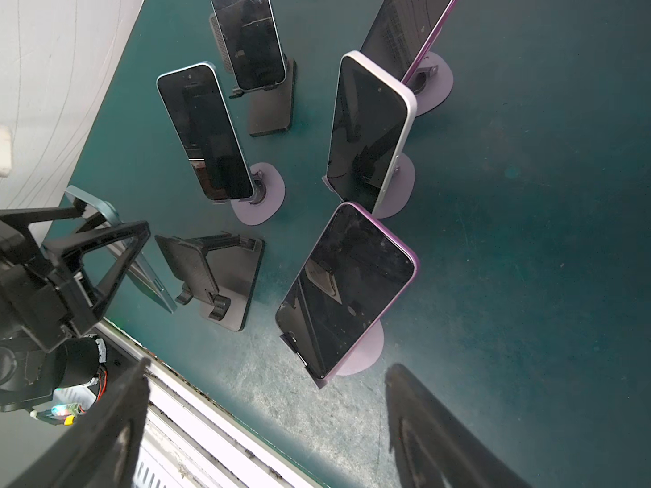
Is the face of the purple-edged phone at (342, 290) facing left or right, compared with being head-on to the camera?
Left
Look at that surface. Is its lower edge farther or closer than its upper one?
Farther
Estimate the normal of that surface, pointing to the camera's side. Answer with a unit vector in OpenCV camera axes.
x=-0.57, y=0.20, z=-0.80
